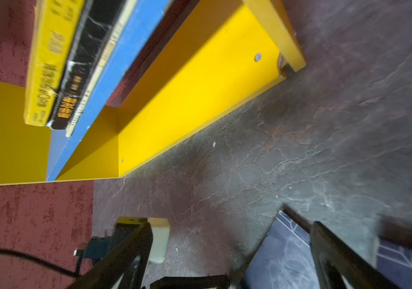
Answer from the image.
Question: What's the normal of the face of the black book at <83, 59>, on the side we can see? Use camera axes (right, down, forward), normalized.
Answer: [0.12, 0.93, -0.36]

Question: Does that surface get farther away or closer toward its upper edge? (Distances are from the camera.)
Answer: Closer

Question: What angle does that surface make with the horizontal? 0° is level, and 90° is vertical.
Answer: 86°

